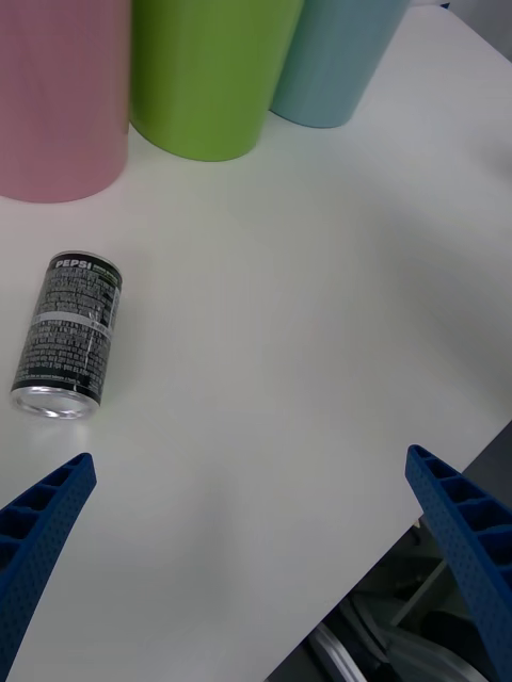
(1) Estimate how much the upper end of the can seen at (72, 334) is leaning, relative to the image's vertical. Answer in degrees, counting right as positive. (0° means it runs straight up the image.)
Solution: 13
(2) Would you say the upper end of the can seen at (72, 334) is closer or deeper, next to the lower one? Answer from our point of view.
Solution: deeper
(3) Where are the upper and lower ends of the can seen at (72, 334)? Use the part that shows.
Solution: (92, 254) and (53, 417)
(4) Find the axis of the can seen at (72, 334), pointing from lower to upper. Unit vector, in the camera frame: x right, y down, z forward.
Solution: x=0.00, y=-0.88, z=0.48
